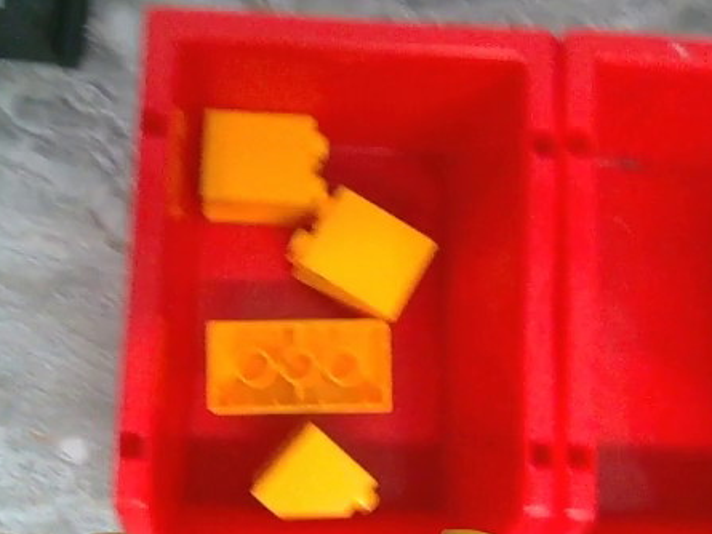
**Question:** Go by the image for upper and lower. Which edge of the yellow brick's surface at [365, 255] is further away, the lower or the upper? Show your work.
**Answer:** Normal (right, down, forward): x=0.15, y=-0.17, z=-0.97
Result: upper

